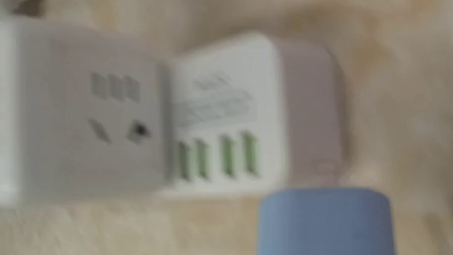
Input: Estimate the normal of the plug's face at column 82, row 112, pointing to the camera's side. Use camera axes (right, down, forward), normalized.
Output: x=0.70, y=-0.11, z=-0.70
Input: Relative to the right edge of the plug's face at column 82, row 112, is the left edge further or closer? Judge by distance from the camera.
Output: Closer
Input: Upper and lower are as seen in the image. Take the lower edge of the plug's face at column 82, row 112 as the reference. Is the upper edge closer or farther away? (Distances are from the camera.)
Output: Farther away
